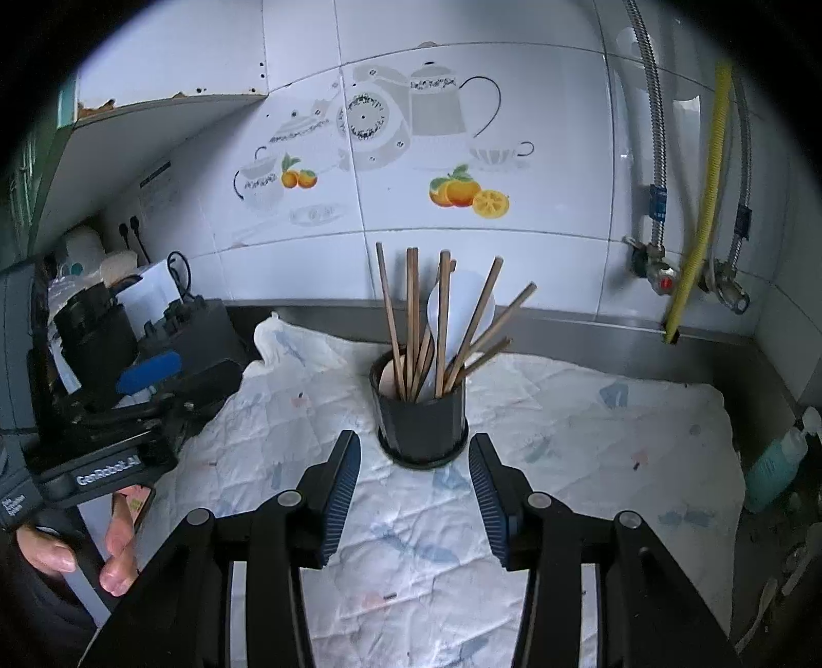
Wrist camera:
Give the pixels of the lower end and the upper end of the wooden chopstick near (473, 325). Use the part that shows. (445, 393) and (500, 256)
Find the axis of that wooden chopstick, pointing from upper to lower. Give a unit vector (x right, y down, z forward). [-0.22, 0.79, 0.58]
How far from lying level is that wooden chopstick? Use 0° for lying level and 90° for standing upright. 71 degrees
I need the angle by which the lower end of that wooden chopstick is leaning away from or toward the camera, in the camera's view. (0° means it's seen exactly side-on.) away from the camera by 32 degrees
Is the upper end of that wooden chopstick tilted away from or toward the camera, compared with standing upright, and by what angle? 0 degrees
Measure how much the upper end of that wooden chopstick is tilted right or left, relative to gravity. right by 19 degrees
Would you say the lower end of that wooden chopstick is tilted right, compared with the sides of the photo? no
